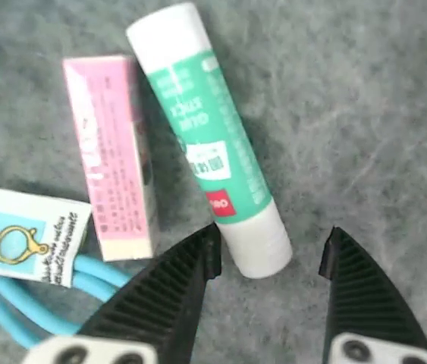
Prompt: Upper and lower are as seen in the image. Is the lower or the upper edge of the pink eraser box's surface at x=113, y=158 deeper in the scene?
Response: The lower edge

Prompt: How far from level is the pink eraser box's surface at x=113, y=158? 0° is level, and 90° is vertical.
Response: 2°

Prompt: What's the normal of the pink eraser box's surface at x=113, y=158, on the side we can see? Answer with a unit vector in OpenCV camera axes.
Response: x=-0.01, y=0.31, z=-0.95

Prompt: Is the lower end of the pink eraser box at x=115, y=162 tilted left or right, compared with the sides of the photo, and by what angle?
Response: Right by 11°

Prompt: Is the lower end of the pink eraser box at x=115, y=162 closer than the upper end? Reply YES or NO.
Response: NO

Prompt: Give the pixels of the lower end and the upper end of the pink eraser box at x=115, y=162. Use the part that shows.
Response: x=135, y=261 and x=93, y=56

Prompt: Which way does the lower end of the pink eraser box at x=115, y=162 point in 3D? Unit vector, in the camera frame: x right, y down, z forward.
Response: x=0.10, y=0.95, z=0.31

